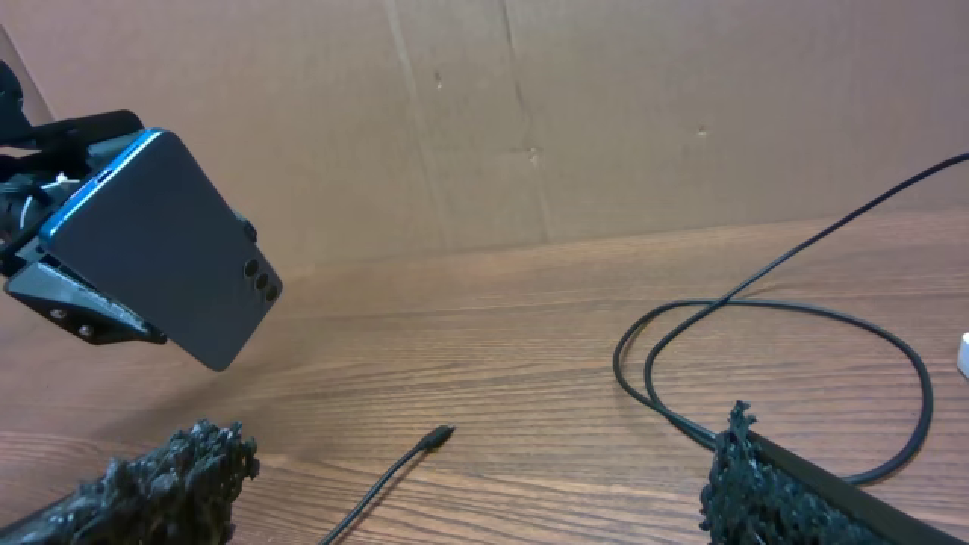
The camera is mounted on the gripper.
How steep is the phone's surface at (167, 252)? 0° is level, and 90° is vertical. 69 deg
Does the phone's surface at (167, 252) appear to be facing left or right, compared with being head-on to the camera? right
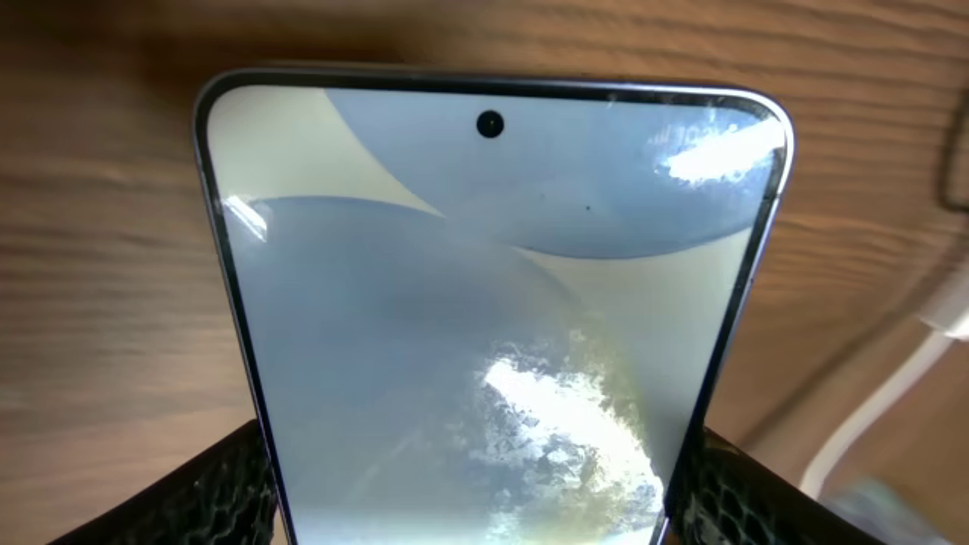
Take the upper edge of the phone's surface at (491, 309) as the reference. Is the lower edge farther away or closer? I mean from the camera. farther away
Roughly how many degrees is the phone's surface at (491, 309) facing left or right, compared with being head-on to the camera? 2 deg left
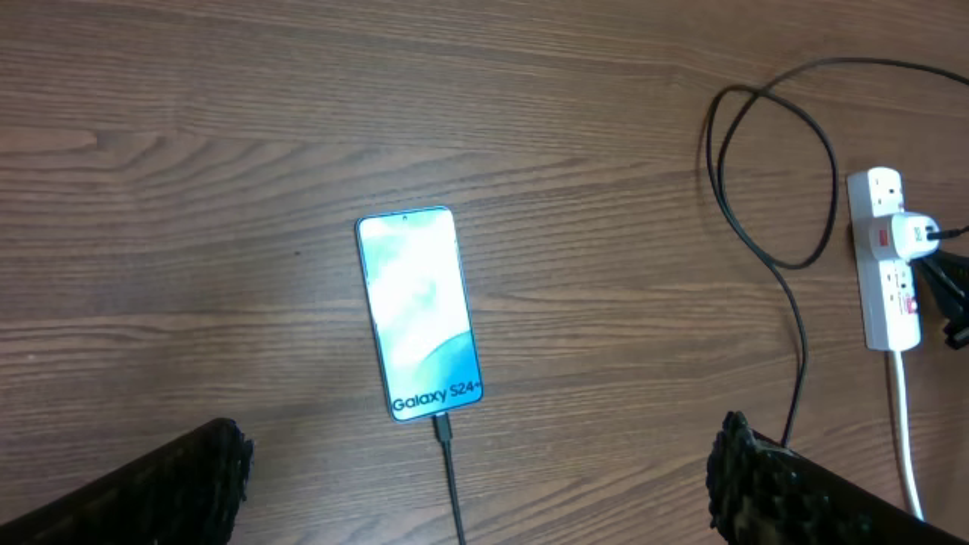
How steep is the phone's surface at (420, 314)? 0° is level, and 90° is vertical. 1 deg
